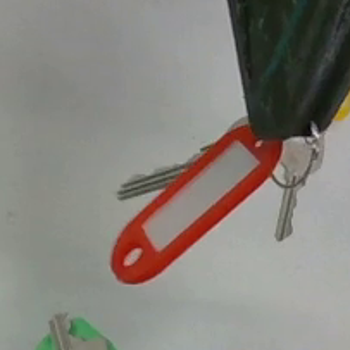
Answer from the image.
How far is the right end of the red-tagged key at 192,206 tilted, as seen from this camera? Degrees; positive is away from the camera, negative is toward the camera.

-1

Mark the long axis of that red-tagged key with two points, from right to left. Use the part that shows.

272,132 and 118,276

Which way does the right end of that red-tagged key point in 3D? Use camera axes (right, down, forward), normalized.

(0.74, -0.67, -0.01)

